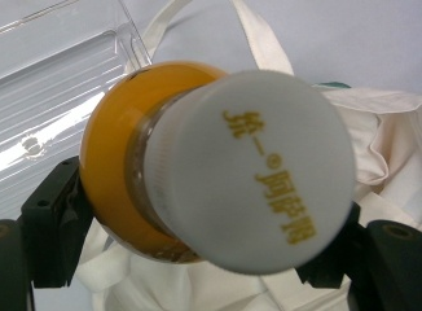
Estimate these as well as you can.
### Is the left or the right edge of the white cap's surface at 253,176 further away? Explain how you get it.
Normal (right, down, forward): [0.30, -0.01, -0.96]
Result: The right edge

